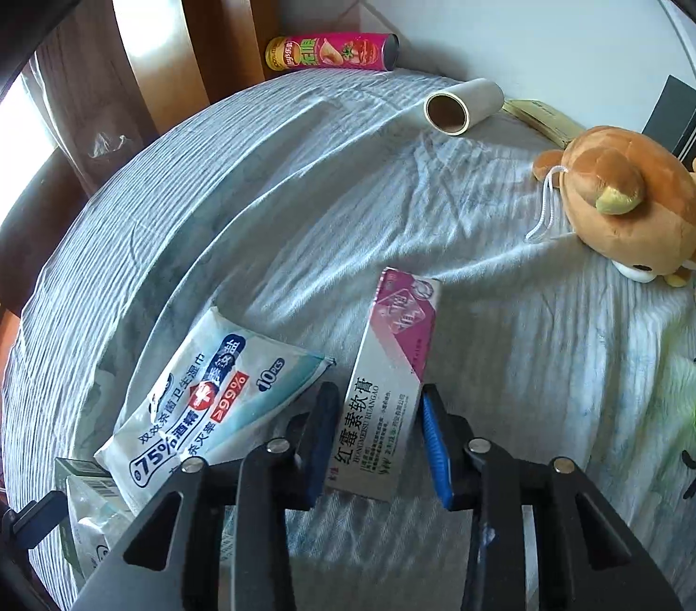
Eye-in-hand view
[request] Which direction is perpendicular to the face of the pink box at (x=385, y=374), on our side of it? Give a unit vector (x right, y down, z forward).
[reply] x=-0.04, y=-0.48, z=-0.88
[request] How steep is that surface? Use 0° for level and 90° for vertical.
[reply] 3 deg
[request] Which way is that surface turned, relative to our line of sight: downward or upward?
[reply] up
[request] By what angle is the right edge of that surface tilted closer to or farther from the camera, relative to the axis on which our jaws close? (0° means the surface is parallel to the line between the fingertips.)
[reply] 2 deg farther
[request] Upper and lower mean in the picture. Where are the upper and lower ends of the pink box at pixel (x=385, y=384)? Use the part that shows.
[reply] (x=411, y=273) and (x=357, y=494)
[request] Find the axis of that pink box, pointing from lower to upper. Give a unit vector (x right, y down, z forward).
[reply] x=0.28, y=-0.85, z=0.44
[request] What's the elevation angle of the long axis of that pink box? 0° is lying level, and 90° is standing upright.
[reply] 1 deg
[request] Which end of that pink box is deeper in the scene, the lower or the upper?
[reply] upper
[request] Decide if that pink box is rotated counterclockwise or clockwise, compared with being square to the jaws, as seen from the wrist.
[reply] CW
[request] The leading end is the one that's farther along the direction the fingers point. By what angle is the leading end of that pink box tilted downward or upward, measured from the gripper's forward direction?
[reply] 49 deg up
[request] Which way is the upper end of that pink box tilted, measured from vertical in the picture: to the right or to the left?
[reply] right
